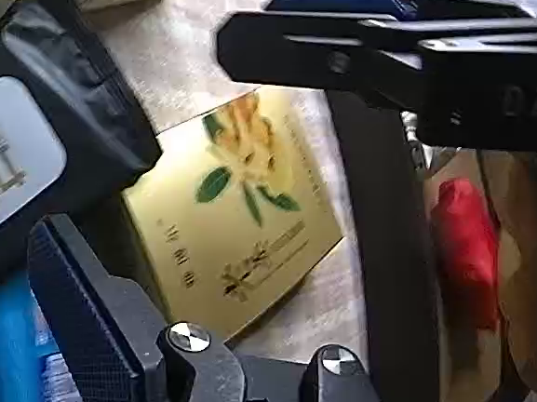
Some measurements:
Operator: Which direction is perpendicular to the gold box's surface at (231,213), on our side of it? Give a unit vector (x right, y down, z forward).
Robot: (0.73, -0.27, -0.62)
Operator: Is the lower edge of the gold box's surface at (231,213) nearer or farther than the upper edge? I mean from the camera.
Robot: Nearer.
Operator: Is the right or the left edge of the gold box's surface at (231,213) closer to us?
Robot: Left.
